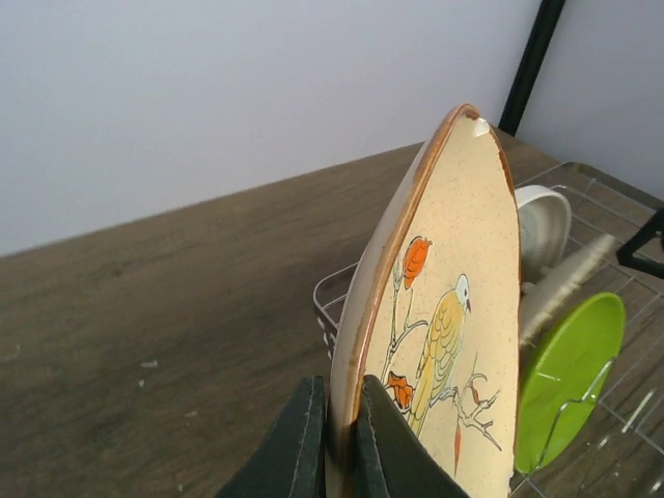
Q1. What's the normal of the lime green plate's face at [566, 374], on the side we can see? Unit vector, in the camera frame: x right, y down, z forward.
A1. (0.54, 0.28, -0.79)

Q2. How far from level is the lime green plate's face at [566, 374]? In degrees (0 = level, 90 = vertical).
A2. 70°

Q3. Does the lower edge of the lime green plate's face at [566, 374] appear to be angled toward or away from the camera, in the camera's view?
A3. away from the camera

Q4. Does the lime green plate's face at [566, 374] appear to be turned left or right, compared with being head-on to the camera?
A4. right

